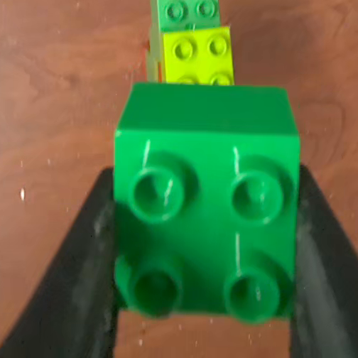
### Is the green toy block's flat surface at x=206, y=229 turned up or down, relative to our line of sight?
Down

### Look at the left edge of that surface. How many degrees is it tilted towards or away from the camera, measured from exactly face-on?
Away by 2°

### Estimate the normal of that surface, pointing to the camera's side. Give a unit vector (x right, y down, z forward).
x=-0.08, y=0.44, z=-0.89

